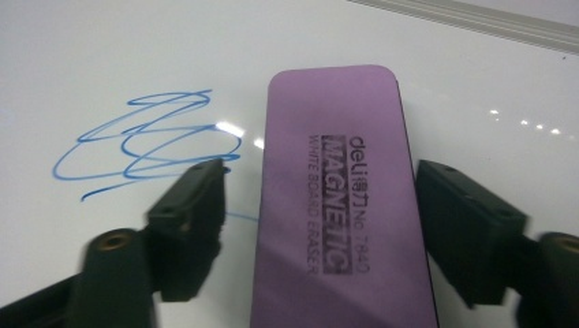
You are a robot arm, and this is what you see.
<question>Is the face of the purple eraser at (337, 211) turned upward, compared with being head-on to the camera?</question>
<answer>yes</answer>
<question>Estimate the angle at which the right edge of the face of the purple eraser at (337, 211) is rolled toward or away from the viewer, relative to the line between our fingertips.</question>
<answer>6 deg toward</answer>
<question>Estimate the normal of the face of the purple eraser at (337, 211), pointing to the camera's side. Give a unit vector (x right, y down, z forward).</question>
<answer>x=-0.10, y=-0.38, z=-0.92</answer>
